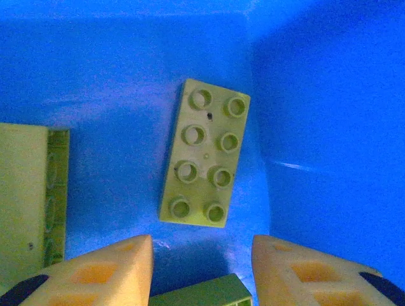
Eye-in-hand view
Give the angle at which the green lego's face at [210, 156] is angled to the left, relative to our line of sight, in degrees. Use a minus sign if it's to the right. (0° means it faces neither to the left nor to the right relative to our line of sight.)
-19
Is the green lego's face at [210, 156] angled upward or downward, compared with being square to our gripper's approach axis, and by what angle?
Upward by 21 degrees
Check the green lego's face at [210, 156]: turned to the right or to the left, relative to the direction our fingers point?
To the right
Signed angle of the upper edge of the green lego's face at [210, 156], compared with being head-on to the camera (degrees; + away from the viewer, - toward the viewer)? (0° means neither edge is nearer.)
-5
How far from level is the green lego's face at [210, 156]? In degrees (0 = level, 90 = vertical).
1 degree
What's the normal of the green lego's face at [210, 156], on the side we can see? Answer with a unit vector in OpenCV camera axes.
[0.30, 0.08, -0.95]
